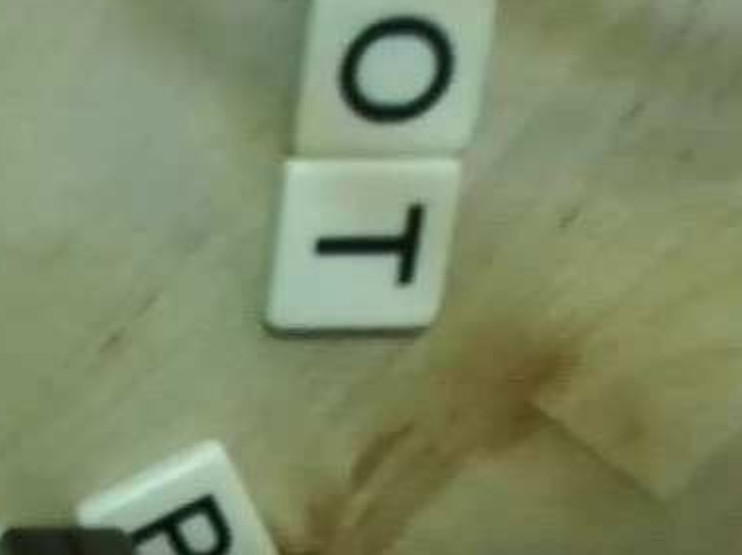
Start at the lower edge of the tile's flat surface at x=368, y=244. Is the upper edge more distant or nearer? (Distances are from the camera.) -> Nearer.
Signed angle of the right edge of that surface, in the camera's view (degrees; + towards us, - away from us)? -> -19
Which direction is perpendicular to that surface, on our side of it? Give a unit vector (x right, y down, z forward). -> (0.32, 0.18, -0.93)
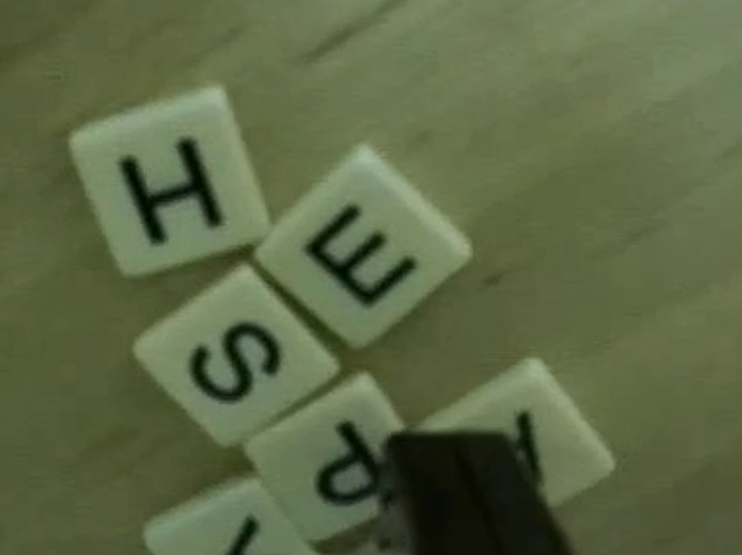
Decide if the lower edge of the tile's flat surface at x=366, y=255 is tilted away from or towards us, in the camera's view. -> Away from us.
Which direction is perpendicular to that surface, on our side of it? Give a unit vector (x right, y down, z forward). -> (0.05, 0.47, -0.88)
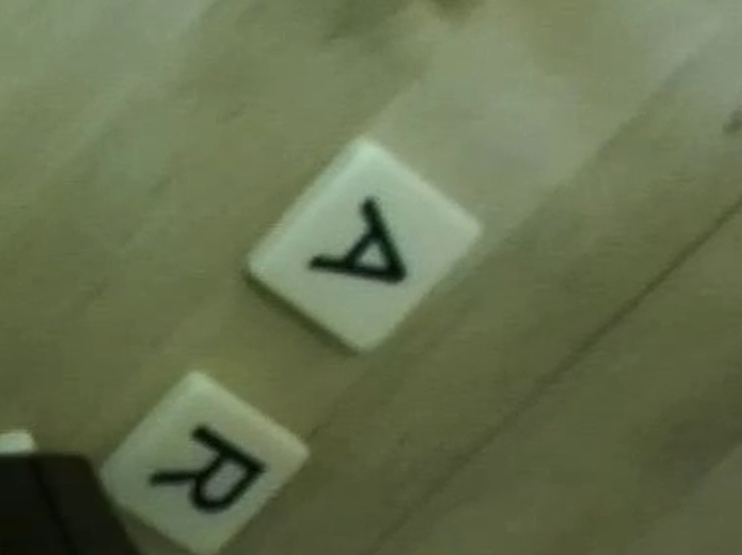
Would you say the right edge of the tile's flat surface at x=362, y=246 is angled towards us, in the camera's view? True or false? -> False.
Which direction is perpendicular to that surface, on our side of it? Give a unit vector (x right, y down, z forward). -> (0.40, 0.37, -0.84)
